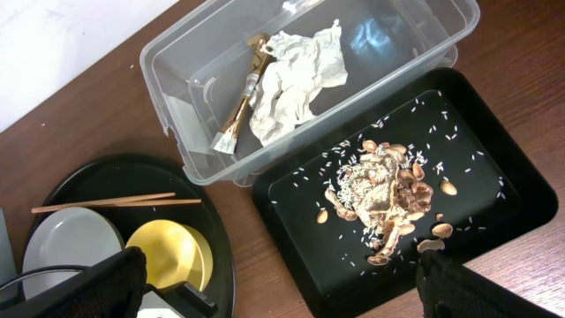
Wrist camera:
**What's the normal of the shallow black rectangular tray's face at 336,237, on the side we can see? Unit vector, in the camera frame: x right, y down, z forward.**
[-0.24, -0.12, -0.96]

